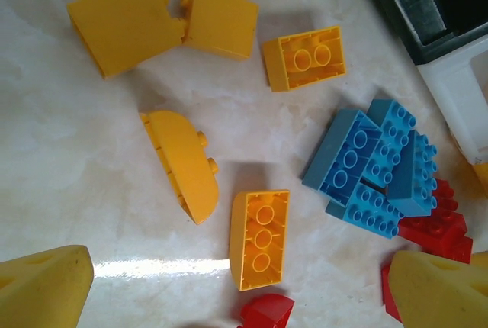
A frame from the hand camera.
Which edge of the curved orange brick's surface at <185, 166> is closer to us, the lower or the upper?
The upper edge
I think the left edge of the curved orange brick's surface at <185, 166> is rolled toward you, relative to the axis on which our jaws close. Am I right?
Yes
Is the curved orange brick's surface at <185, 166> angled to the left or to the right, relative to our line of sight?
To the right
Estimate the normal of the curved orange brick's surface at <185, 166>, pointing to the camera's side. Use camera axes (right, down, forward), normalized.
x=0.42, y=0.18, z=-0.89
